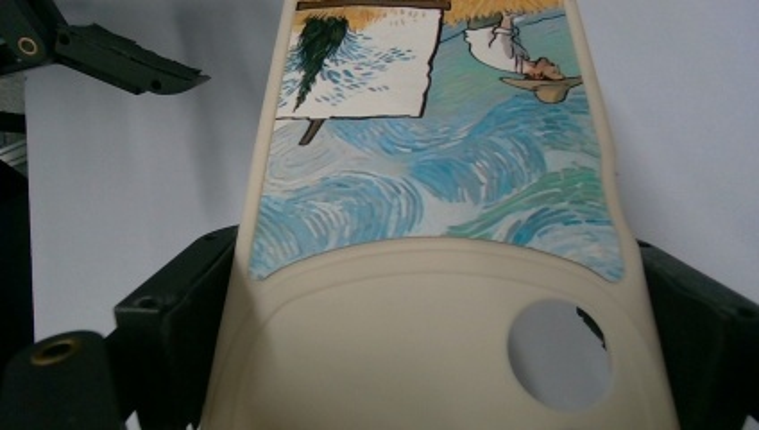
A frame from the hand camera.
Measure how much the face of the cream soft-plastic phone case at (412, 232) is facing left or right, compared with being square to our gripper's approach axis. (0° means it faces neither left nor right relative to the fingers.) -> left by 6°
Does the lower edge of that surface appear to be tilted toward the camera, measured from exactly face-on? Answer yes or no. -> yes
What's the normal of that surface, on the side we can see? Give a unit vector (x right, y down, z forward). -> (-0.08, -0.37, -0.93)
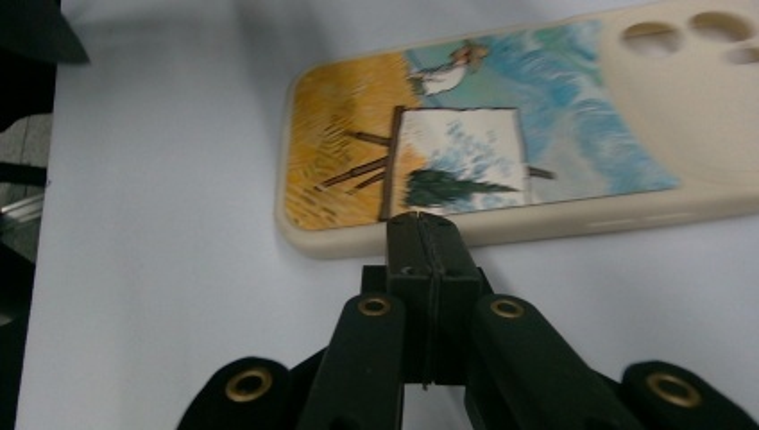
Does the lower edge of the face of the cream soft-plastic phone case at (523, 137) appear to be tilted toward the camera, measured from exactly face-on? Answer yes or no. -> yes
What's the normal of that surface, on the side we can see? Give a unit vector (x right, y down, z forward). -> (-0.15, -0.45, -0.88)
